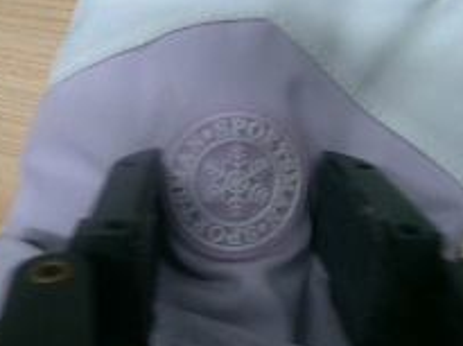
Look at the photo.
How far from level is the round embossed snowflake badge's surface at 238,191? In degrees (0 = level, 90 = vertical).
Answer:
27°
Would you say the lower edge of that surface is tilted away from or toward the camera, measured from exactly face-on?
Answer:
Away
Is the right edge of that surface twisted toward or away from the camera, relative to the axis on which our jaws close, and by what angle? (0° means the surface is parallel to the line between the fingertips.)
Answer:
Toward by 3°
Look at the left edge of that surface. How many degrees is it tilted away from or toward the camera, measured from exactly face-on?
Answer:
Toward by 3°
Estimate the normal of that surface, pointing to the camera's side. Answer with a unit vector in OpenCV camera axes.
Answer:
x=0.04, y=0.10, z=-0.99
